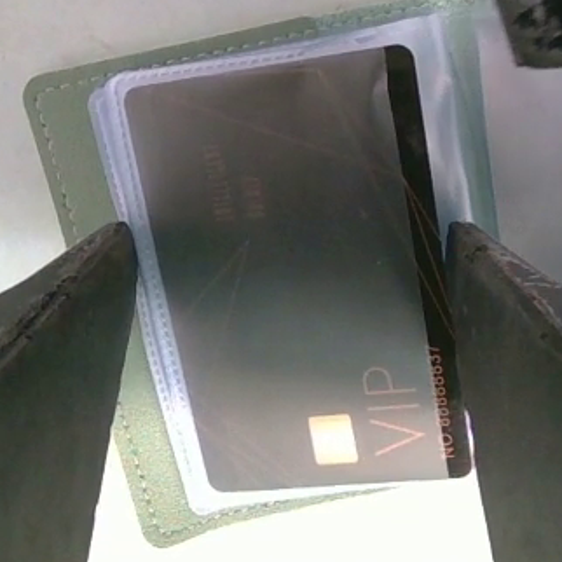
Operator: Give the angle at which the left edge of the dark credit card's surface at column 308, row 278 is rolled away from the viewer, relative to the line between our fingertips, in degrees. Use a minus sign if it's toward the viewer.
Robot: 5
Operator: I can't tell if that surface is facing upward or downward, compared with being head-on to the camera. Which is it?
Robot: Down.
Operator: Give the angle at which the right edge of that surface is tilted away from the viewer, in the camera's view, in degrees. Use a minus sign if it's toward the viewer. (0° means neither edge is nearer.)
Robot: -5
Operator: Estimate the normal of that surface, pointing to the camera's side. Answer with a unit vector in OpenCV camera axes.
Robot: (-0.11, 0.35, -0.93)
